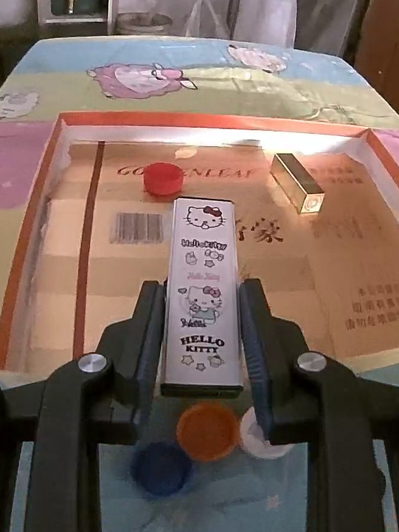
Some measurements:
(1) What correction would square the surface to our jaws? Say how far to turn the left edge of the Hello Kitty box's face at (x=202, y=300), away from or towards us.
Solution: turn it away from us by 4 deg
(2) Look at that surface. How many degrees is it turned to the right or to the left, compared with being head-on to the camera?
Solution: right by 6 deg
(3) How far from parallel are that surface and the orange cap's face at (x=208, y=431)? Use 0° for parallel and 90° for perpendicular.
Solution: 5 deg
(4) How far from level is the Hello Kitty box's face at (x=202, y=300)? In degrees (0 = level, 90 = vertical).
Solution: 4 deg
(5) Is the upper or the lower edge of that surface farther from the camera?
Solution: upper
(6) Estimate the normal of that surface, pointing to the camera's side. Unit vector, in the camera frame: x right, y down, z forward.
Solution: (0.08, -0.56, -0.82)
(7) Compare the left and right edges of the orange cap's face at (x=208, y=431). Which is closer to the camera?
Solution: left
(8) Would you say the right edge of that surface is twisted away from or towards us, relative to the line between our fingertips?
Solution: away
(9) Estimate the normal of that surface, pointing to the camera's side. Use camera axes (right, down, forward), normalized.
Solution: (0.15, -0.53, -0.84)
